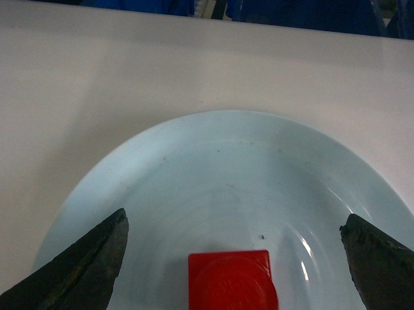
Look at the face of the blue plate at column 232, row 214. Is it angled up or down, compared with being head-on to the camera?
Up

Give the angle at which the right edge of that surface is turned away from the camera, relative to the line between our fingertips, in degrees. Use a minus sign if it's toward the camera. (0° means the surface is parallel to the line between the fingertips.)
1

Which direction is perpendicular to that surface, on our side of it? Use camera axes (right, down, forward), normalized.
(-0.01, -0.38, -0.93)

